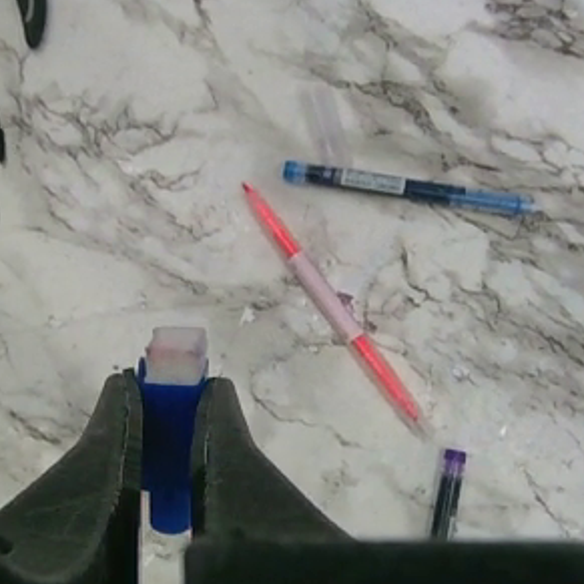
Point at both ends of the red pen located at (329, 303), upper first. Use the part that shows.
(243, 185) and (419, 425)
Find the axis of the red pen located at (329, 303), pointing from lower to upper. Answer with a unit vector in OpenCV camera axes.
(-0.57, -0.80, 0.20)
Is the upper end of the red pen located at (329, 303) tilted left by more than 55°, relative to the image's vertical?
Nope
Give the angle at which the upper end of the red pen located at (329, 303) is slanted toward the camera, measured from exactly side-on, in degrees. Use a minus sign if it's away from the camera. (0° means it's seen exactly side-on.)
-10
